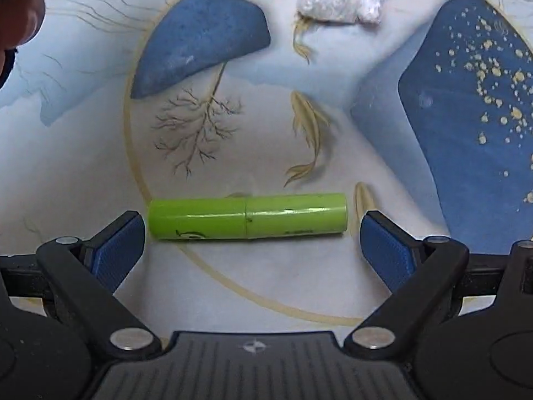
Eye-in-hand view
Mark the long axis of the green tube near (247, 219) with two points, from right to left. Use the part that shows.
(348, 213) and (146, 220)
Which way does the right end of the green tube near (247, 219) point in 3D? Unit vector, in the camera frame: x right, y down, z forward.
[1.00, -0.04, -0.03]
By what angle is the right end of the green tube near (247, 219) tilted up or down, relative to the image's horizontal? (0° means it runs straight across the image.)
Up by 2 degrees.
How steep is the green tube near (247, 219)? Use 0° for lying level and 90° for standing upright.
1 degree.
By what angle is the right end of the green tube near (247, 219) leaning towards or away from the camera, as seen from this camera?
Towards by 5 degrees.
